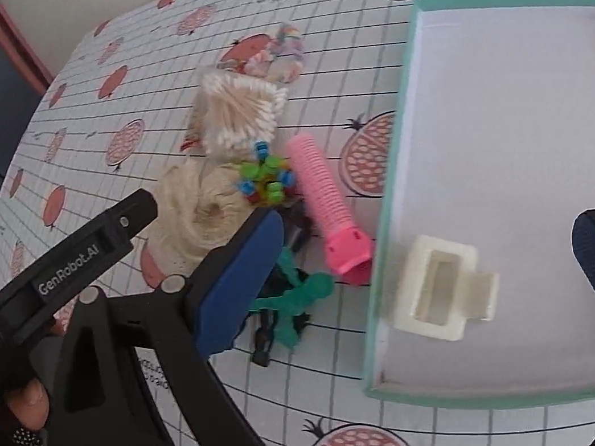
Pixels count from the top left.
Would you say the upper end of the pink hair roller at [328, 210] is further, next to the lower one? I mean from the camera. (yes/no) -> yes
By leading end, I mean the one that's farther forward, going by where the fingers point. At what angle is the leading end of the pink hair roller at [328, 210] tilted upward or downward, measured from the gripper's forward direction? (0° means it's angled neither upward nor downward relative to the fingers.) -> upward by 28°
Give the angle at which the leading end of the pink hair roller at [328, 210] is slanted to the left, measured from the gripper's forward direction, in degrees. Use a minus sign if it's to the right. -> 33
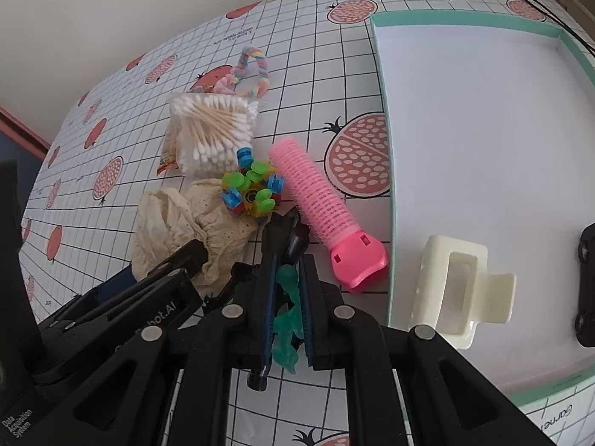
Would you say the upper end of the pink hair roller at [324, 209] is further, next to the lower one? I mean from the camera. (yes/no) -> yes
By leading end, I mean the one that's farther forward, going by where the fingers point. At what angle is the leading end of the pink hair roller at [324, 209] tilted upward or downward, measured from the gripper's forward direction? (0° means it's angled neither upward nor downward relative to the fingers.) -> upward by 36°
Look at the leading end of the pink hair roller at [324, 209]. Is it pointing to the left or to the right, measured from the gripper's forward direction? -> to the left
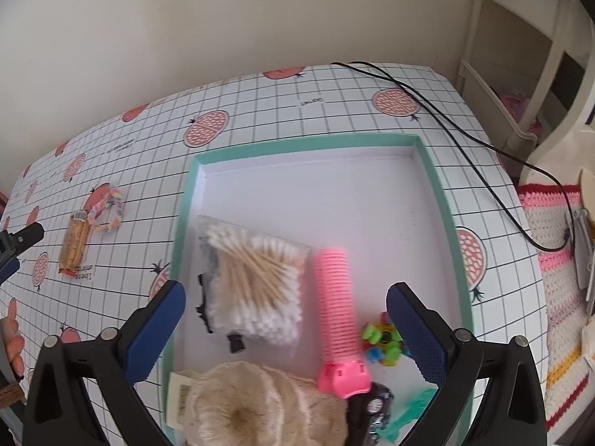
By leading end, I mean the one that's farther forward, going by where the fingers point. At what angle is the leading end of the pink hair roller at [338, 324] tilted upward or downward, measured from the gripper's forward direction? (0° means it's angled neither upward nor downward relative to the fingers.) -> upward by 45°
